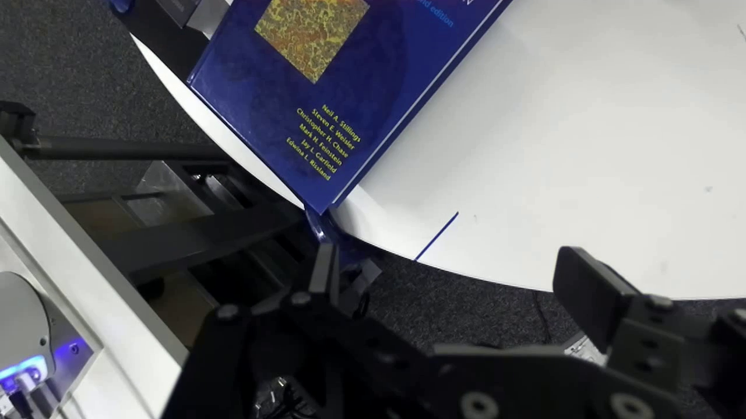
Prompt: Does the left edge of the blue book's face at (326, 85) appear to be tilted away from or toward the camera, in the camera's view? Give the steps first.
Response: Normal (right, down, forward): x=-0.31, y=0.14, z=-0.94
Result: Away

